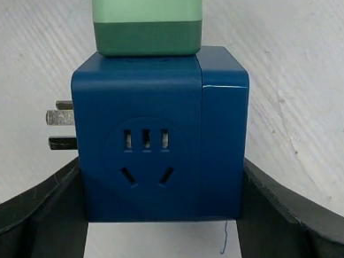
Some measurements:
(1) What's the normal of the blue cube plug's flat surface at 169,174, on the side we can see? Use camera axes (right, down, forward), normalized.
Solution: x=0.01, y=0.36, z=-0.93
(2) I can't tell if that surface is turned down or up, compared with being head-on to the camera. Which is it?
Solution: Down.
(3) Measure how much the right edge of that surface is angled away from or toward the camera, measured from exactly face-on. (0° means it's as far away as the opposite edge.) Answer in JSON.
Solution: {"direction": "none", "degrees": 0}
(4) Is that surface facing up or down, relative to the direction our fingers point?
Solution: Up.
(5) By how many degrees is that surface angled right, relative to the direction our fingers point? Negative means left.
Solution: 0
